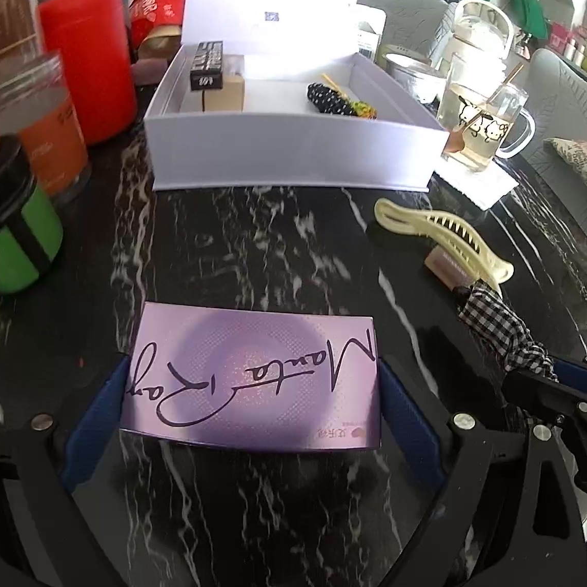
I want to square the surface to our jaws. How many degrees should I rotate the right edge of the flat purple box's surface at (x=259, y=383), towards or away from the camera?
0 deg
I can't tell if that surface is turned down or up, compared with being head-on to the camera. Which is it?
up
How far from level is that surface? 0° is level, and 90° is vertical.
4 deg
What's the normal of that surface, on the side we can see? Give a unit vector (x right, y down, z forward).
[0.13, -0.47, -0.87]
